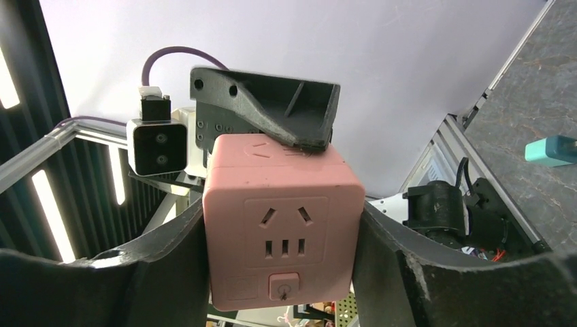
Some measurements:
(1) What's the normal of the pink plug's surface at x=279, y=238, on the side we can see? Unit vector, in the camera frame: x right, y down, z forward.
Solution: (0.14, 0.35, -0.93)
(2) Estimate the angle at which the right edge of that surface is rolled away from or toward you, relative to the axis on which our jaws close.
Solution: away by 8 deg
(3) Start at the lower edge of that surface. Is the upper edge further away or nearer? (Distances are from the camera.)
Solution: nearer
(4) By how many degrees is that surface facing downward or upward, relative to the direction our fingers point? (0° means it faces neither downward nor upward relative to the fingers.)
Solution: up by 30 deg
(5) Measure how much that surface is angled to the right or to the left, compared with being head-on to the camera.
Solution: right by 8 deg
